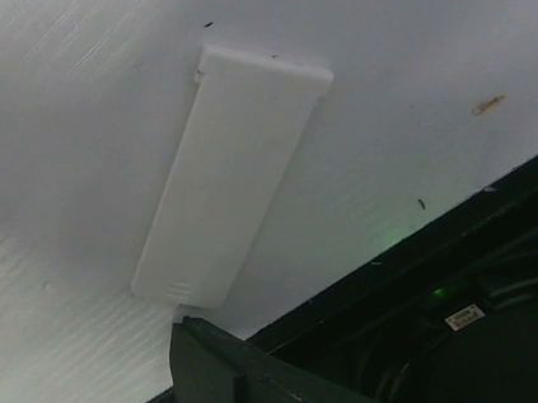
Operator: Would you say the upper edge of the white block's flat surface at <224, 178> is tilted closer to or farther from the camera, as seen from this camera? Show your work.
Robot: Normal (right, down, forward): [0.27, 0.46, -0.85]
Result: closer to the camera
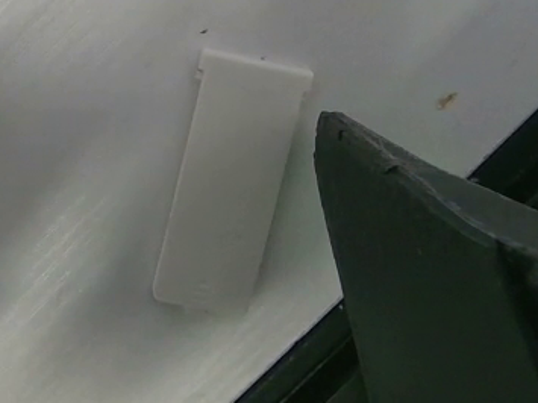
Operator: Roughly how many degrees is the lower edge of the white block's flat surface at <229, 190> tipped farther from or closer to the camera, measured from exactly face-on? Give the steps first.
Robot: Normal (right, down, forward): [0.21, 0.33, -0.92]
Result: 19° farther from the camera
